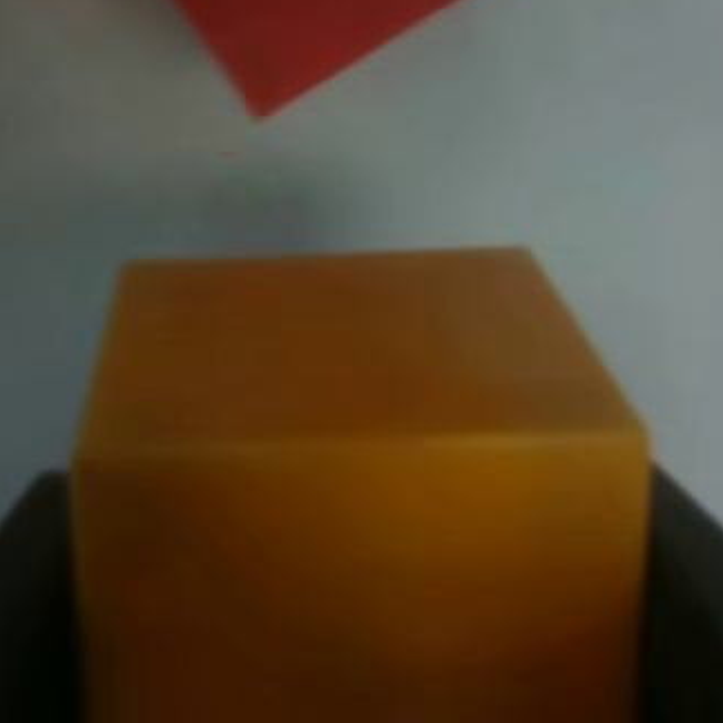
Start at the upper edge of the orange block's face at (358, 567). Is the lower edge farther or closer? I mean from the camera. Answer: Farther
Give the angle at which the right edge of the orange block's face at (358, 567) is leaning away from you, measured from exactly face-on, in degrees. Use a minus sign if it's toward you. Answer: 6
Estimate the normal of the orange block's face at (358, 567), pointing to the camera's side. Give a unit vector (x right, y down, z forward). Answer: x=0.10, y=0.31, z=-0.95
